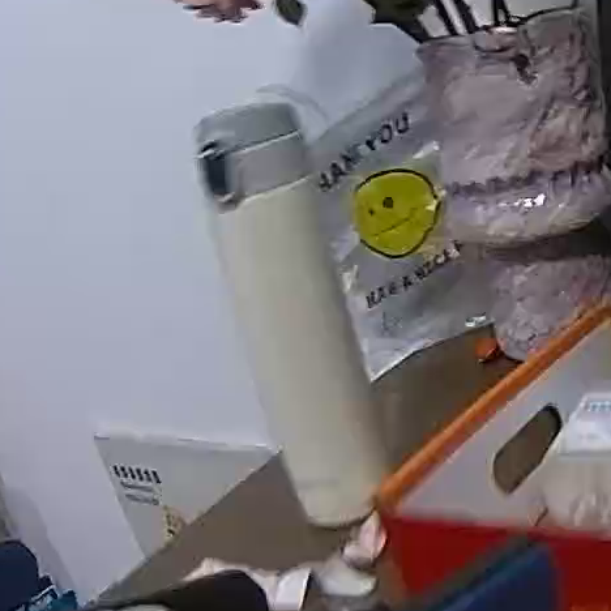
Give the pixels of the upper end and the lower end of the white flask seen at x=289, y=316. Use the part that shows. x=239, y=106 and x=356, y=521
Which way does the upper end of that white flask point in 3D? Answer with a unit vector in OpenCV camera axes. x=-0.27, y=-0.93, z=-0.25
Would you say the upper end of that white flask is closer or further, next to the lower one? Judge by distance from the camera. Closer.
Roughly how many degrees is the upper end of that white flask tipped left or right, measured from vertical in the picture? 16 deg left.
